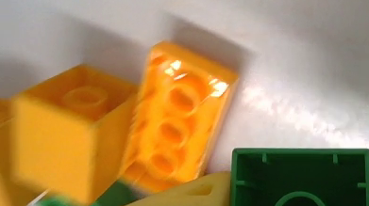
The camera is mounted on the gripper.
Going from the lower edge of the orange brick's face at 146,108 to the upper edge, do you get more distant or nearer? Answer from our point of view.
Nearer
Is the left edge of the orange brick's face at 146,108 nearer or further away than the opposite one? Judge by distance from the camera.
Further away
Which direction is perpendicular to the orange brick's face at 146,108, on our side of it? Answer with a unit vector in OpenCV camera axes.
x=-0.44, y=0.45, z=-0.78
